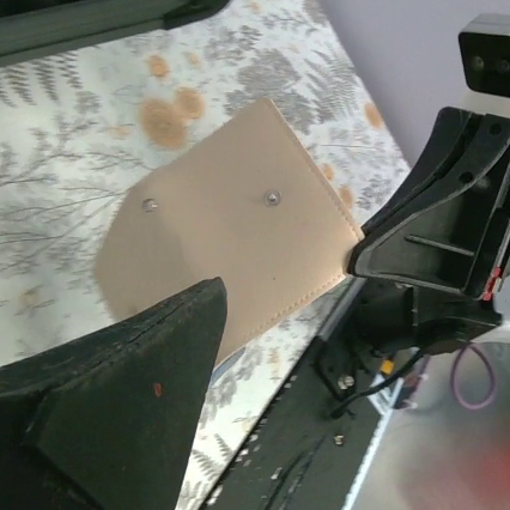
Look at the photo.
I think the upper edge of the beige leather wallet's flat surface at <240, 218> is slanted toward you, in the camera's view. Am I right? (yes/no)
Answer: No.
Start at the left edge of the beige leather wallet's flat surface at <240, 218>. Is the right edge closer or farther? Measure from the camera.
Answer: Closer.
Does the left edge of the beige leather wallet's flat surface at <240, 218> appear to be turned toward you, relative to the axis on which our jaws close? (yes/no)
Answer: No.
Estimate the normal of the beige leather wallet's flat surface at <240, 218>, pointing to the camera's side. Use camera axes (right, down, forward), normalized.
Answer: (-0.40, -0.17, -0.90)
